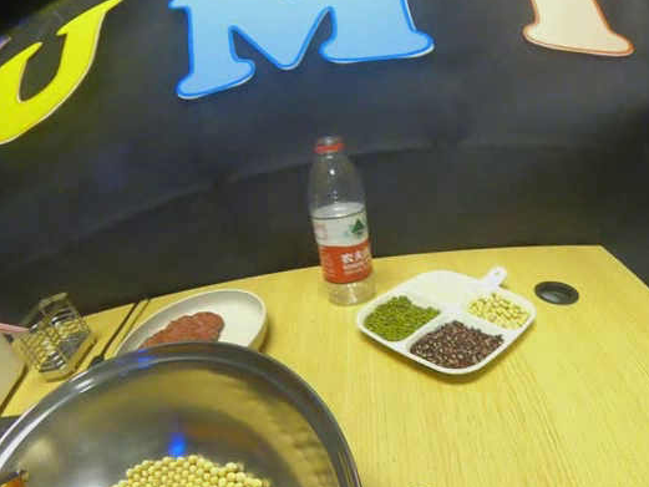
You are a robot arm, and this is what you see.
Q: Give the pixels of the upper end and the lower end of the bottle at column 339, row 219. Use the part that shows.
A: column 330, row 136 and column 350, row 304
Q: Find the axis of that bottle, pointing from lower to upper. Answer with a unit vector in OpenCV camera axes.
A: x=-0.13, y=-0.97, z=-0.20
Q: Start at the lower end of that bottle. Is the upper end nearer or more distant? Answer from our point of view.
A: nearer
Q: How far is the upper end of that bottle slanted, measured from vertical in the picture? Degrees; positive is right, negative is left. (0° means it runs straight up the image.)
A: -7
